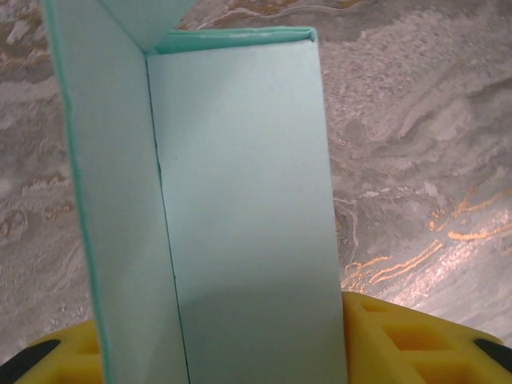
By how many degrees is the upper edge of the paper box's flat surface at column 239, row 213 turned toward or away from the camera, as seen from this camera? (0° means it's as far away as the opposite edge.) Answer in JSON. {"direction": "toward", "degrees": 7}
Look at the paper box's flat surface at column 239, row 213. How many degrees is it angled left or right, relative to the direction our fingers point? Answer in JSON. {"direction": "right", "degrees": 3}
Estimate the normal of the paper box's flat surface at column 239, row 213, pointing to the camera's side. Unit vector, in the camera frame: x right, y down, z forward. [0.02, 0.06, -1.00]
